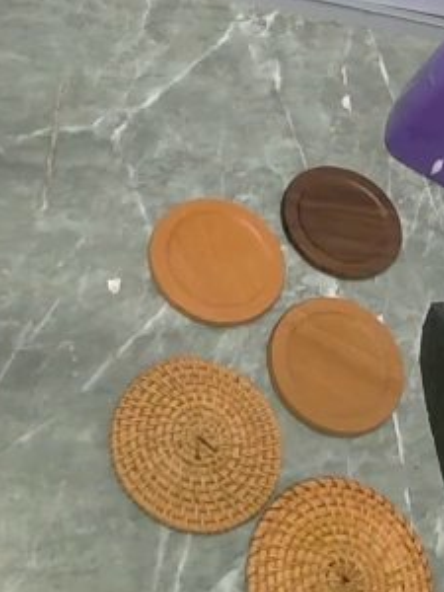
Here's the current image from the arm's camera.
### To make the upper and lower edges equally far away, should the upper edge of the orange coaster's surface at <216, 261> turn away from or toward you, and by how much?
turn it toward me by 29 degrees

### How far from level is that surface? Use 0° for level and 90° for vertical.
1 degree

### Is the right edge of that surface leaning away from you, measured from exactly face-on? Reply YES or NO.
YES

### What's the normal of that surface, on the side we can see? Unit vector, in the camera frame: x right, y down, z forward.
x=0.26, y=-0.43, z=-0.87

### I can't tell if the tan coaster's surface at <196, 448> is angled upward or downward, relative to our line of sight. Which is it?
up

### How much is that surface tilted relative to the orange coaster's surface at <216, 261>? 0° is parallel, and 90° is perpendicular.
1 degree

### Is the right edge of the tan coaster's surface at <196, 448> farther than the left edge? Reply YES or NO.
YES

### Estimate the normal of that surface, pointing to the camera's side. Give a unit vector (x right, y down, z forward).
x=0.27, y=-0.43, z=-0.86

